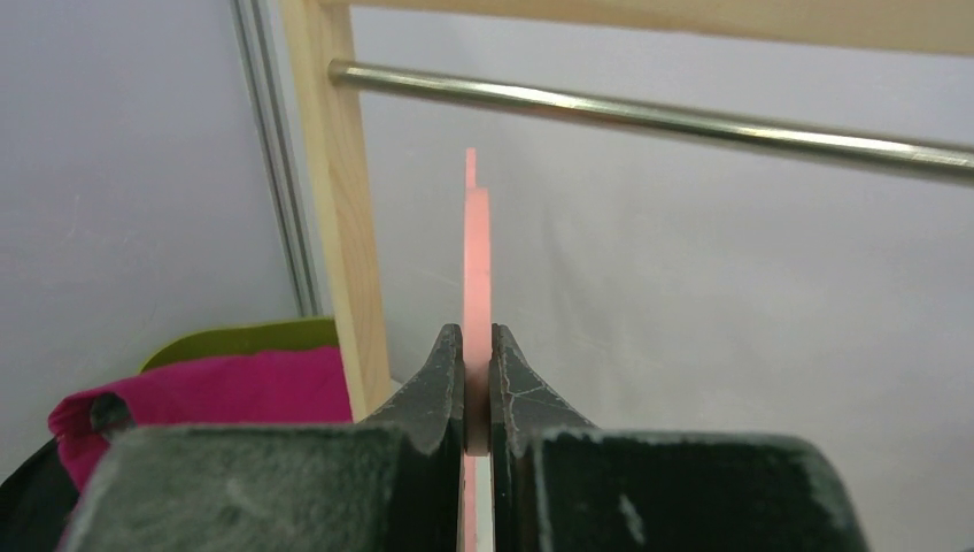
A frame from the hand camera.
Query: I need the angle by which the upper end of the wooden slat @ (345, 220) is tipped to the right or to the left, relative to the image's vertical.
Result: To the left by 9 degrees.
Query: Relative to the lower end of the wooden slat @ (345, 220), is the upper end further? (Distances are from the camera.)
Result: No.
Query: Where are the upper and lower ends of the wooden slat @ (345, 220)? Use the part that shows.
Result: (312, 0) and (377, 416)
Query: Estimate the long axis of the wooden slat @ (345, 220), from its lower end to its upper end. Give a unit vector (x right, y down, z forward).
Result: (-0.01, -0.87, -0.49)
